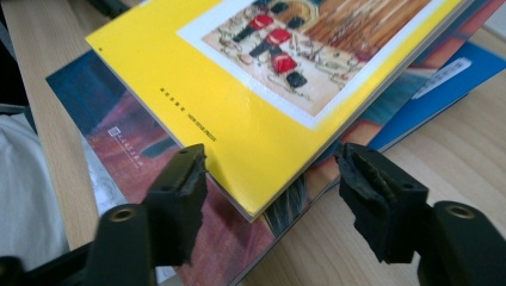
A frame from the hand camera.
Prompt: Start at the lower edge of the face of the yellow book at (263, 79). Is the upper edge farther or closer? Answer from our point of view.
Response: farther

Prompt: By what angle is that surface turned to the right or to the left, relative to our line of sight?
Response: 6 degrees left

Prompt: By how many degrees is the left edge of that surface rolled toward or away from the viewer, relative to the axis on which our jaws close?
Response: 7 degrees away

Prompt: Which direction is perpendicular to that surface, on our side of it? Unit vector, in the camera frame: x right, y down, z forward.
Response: x=-0.11, y=-0.46, z=-0.88

